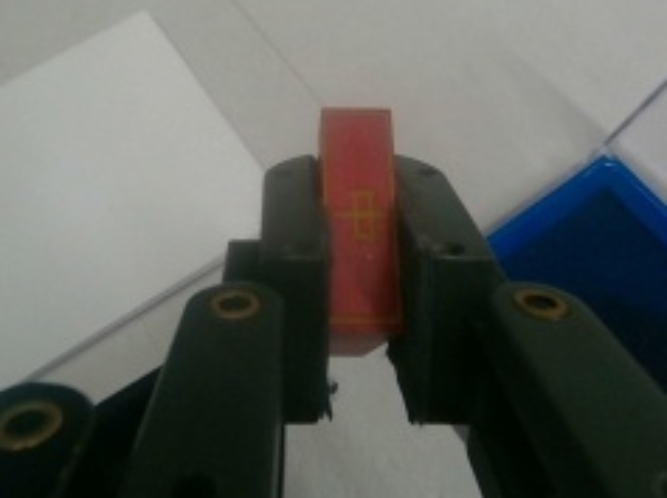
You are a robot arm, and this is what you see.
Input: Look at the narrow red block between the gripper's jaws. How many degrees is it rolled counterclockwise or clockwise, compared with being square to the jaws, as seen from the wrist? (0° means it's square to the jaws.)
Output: 3° counterclockwise.
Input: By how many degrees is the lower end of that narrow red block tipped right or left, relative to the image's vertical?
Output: 5° right.
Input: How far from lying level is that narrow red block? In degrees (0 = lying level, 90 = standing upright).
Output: 5°.
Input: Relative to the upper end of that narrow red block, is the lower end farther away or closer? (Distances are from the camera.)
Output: Closer.
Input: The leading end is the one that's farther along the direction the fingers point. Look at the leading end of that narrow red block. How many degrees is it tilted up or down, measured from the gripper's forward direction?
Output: 48° up.
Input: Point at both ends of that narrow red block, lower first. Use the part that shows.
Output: [372, 353] and [352, 109]
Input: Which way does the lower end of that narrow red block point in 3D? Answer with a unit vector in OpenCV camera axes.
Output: (0.06, 0.96, -0.29)
